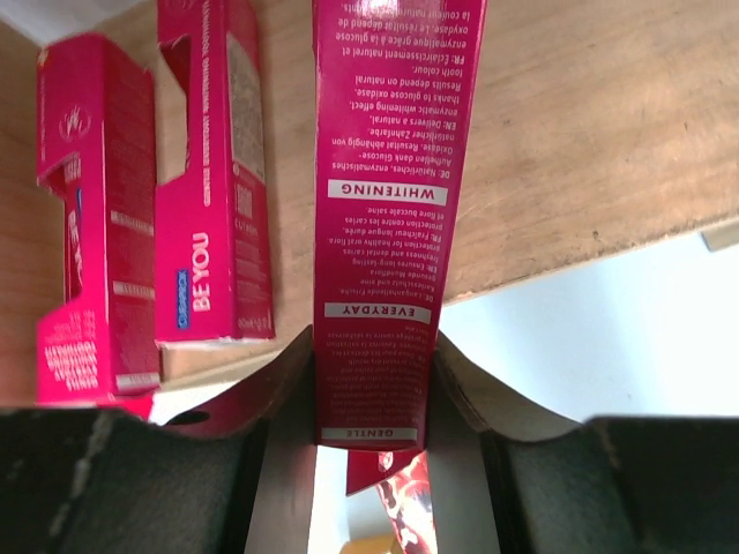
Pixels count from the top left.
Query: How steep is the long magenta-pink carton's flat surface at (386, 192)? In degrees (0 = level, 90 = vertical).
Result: 33 degrees
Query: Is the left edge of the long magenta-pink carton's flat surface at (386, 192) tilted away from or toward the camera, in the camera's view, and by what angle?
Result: Toward by 5 degrees
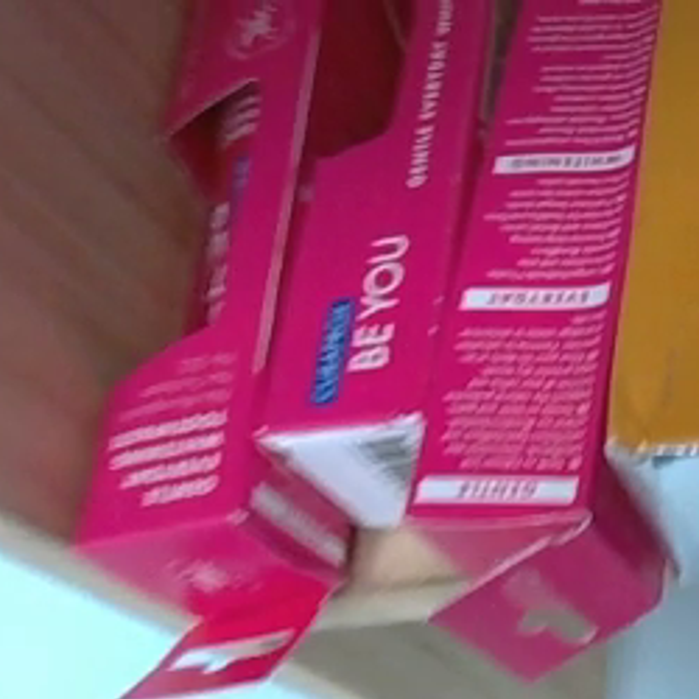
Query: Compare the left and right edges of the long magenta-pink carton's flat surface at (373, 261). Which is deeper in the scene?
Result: Left
